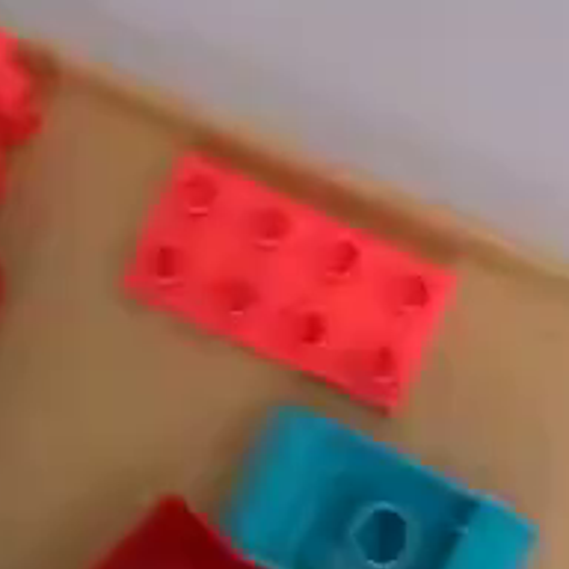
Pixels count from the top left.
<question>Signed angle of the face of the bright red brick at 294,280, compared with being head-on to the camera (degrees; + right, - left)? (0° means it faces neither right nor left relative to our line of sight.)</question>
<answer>0</answer>
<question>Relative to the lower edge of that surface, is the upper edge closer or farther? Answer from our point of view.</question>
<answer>Farther</answer>
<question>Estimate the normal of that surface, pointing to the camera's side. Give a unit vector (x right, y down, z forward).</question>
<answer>x=0.00, y=-0.19, z=-0.98</answer>
